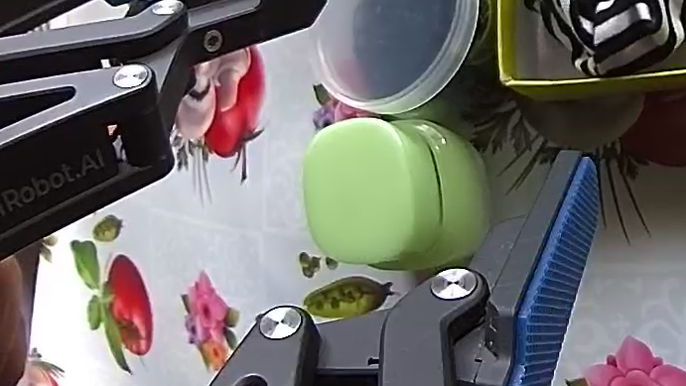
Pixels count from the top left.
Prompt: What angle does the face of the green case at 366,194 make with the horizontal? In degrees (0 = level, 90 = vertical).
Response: 1°.

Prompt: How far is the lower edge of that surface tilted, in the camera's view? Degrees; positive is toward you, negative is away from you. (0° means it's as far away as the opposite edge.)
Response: 3

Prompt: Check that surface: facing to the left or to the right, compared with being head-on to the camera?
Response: Left.

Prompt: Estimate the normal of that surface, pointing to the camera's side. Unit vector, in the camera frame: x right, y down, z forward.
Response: [-0.62, -0.04, -0.78]

